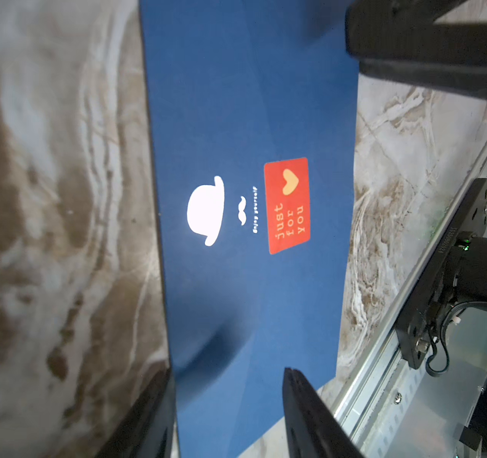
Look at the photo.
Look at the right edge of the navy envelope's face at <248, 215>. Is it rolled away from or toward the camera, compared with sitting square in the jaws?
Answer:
away from the camera
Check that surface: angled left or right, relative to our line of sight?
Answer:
right
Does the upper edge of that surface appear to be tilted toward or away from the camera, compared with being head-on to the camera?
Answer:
toward the camera
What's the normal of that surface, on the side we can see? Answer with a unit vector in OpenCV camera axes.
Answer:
x=0.61, y=0.15, z=-0.78
